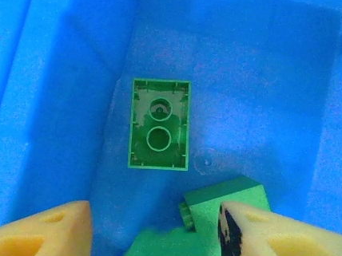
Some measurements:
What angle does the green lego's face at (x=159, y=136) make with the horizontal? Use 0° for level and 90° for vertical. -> 4 degrees.
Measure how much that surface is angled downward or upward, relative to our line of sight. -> 2 degrees upward.
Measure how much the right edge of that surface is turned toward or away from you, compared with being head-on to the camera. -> 1 degree away from me.
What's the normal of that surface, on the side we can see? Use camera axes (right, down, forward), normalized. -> (0.05, -0.06, -1.00)
